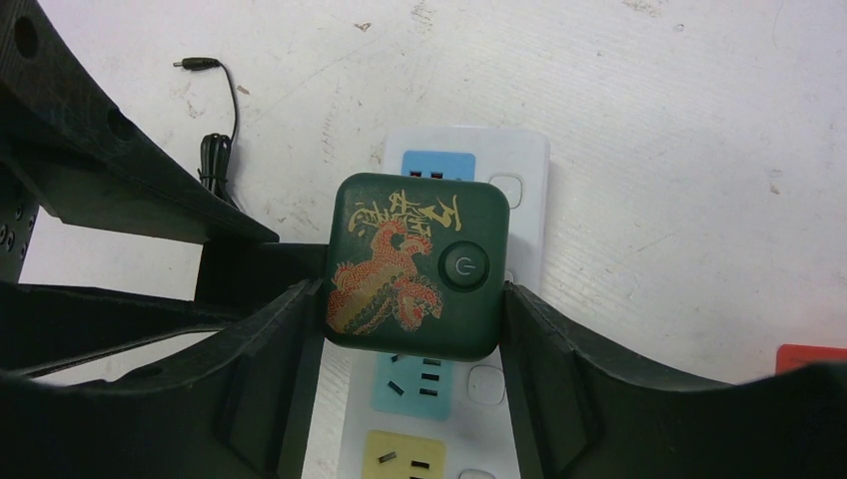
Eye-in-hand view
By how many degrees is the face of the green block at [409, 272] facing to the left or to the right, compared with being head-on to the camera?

left by 6°

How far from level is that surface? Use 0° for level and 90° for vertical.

13°

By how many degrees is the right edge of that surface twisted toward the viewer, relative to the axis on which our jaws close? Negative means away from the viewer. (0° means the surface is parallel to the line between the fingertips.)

5

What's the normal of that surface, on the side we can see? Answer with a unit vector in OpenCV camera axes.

(-0.07, -0.16, -0.99)

